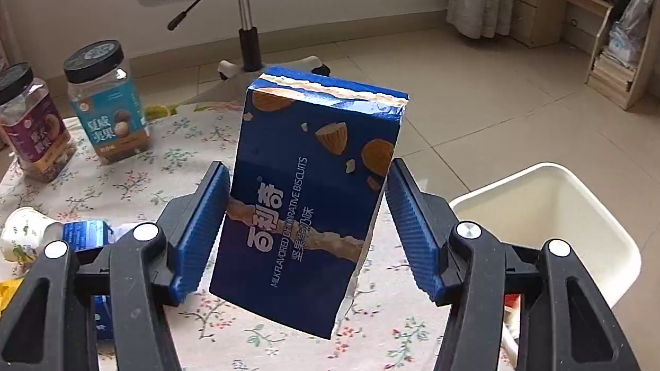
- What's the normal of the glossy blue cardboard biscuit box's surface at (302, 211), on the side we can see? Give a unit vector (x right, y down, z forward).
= (-0.16, 0.23, -0.96)
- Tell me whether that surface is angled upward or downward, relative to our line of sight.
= Down.
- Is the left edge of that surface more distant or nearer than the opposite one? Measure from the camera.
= More distant.
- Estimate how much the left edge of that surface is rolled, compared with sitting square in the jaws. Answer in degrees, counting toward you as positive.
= -14
